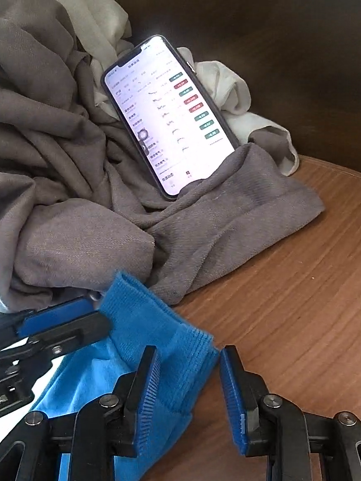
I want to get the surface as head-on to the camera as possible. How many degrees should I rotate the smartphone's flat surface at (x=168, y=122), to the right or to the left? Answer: turn it right by 23°
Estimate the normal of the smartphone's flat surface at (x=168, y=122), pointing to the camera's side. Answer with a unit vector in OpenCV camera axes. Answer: [-0.35, 0.26, -0.90]
